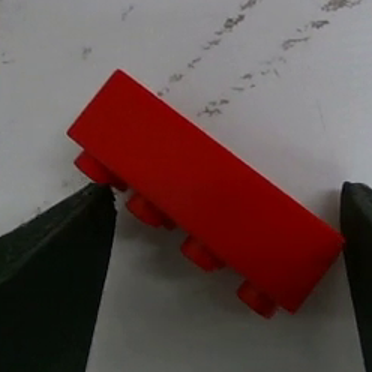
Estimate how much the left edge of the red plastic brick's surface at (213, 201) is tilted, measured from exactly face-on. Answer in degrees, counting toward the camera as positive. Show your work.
Normal (right, down, forward): x=-0.14, y=-0.06, z=-0.99
Result: -5
